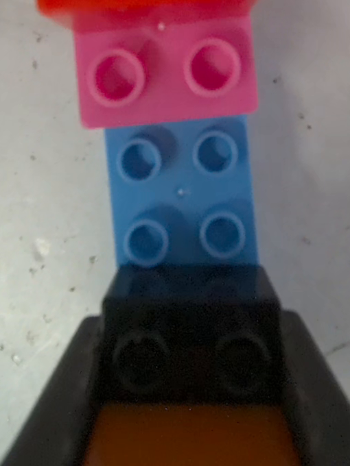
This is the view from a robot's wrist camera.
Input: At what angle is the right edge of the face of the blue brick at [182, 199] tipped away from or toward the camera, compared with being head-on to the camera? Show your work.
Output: Normal (right, down, forward): (-0.05, 0.26, -0.96)
Result: Toward the camera by 2 degrees.
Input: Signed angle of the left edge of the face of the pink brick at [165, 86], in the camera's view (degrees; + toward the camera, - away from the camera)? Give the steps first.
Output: Normal (right, down, forward): (-0.06, 0.32, -0.95)
Result: -4
